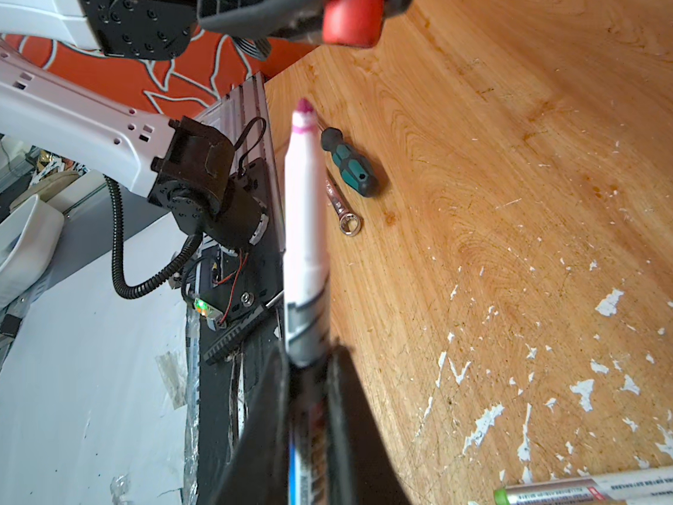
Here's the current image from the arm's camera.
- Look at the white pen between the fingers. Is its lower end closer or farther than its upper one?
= farther
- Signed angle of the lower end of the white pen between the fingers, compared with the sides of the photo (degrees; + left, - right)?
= -1
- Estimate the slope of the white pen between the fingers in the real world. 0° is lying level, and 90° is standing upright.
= 45 degrees
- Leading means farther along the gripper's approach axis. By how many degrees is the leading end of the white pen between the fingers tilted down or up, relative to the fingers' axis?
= up by 73 degrees
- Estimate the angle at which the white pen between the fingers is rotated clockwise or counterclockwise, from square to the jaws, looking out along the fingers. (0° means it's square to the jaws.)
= counterclockwise by 1 degree
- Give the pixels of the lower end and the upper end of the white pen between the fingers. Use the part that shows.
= (x=310, y=504) and (x=304, y=99)
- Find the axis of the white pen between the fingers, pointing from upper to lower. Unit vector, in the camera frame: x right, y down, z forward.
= x=0.00, y=0.91, z=0.42
